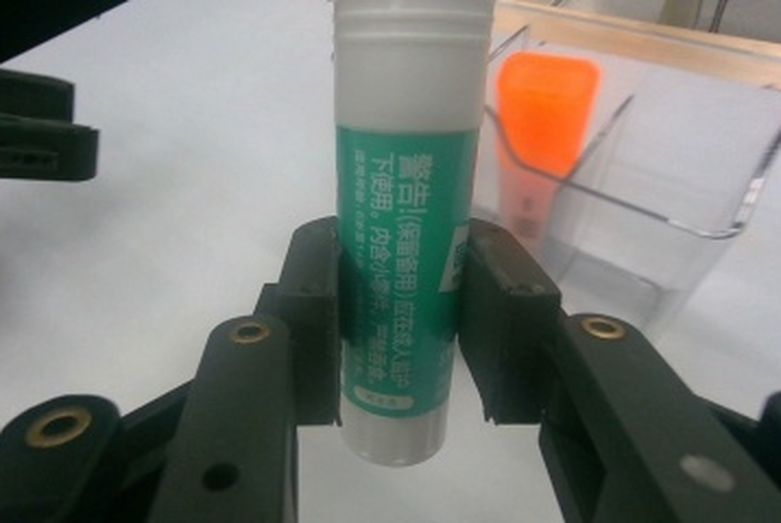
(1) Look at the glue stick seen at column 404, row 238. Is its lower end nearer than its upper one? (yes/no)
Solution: No
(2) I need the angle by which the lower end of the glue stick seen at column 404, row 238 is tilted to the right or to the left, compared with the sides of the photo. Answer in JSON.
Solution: {"direction": "left", "degrees": 2}
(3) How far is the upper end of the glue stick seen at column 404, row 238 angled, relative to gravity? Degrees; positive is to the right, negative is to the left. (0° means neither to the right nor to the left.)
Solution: 5
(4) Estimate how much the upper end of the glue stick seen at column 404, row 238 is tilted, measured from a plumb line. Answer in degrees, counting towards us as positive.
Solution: -31
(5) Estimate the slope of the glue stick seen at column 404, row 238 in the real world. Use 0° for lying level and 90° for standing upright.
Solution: 58 deg
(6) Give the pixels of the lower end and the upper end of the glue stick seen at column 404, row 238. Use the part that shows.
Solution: column 397, row 464 and column 410, row 0
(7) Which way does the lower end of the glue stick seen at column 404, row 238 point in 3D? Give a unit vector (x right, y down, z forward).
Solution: (-0.02, 0.94, 0.33)
